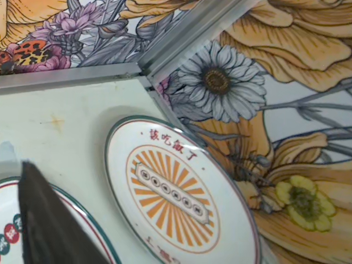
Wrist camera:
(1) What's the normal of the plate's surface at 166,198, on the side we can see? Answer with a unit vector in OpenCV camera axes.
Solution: (0.63, -0.45, -0.64)
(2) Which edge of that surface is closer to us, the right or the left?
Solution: the left edge
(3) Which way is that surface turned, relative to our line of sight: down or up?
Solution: up
